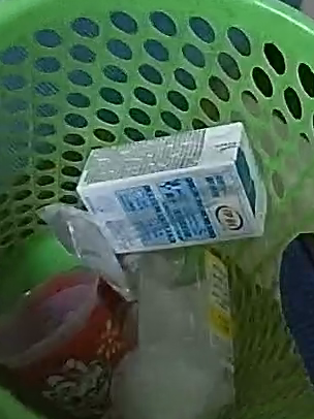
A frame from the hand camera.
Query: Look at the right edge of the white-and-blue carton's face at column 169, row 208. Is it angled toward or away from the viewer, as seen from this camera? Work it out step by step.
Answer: Normal (right, down, forward): x=-0.18, y=0.66, z=-0.73
Result: toward
